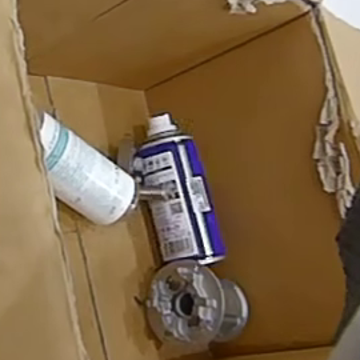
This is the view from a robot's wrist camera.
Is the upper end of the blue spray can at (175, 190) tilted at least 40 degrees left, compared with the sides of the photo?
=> Nope
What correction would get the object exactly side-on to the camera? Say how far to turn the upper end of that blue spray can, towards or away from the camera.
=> Turn it 9 degrees towards the camera
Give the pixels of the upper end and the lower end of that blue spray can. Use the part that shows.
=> (154, 115) and (197, 266)
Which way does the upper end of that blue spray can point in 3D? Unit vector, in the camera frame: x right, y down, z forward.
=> [-0.27, -0.95, 0.17]
